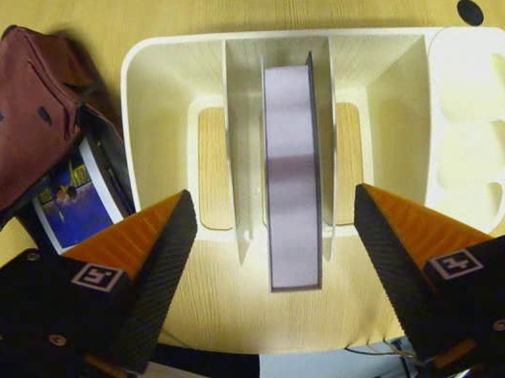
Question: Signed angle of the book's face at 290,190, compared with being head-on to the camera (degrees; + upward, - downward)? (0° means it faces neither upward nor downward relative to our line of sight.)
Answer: -7

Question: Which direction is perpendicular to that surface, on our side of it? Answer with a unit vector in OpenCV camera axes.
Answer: [-0.04, 0.11, -0.99]

